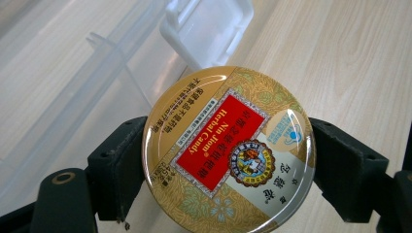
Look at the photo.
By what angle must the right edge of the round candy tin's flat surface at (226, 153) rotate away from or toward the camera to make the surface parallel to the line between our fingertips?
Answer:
Turn it away from the camera by 1°.
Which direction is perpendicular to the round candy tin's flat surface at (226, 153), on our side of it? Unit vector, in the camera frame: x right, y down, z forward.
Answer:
(-0.02, -0.19, -0.98)
